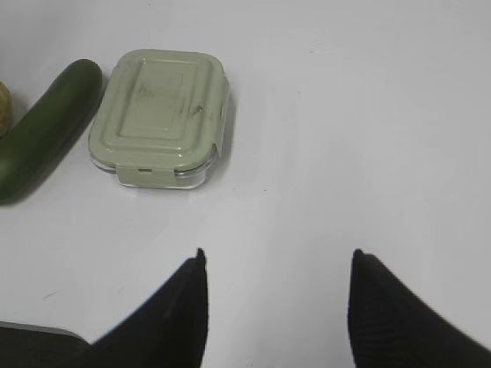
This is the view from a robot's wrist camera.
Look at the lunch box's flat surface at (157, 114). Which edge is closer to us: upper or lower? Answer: Lower.
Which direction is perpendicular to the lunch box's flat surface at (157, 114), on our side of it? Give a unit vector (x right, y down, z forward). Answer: [-0.03, -0.57, -0.82]
